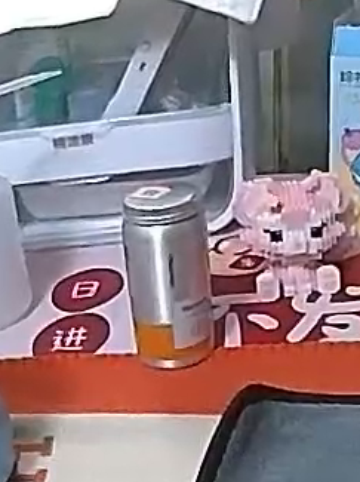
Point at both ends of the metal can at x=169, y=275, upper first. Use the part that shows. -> x=158, y=183 and x=181, y=367
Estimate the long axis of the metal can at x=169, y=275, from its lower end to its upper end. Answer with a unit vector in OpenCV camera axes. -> x=-0.12, y=-0.93, z=-0.35
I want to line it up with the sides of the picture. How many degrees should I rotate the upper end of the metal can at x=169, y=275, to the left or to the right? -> Turn it to the right by 7 degrees.
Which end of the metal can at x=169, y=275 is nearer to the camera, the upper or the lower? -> The upper end.
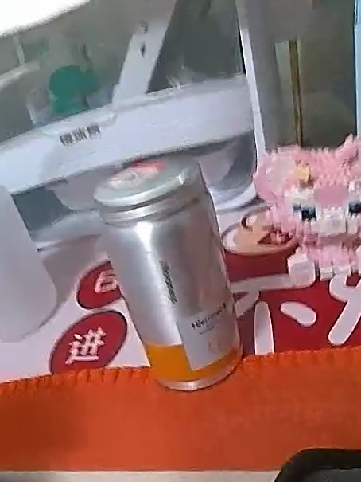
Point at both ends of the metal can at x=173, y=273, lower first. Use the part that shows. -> x=205, y=386 and x=145, y=161
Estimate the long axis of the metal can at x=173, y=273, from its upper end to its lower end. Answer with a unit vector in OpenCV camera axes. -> x=0.23, y=0.90, z=0.38
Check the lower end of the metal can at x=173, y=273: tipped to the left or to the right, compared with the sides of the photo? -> To the right.
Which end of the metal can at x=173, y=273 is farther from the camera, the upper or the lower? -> The lower end.
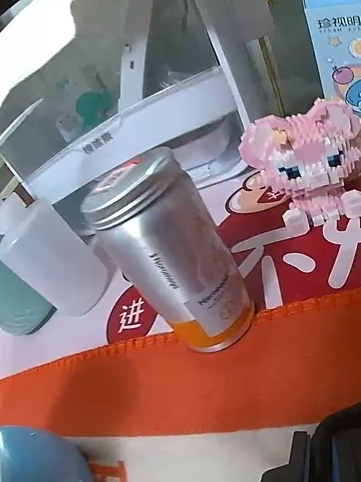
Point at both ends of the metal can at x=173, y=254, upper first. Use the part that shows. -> x=119, y=165 and x=233, y=342
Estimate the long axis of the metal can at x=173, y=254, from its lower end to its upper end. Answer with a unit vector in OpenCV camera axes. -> x=-0.48, y=-0.76, z=-0.43
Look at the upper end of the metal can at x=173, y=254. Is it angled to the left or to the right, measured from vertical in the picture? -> To the left.
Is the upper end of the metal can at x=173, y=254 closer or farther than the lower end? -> Closer.
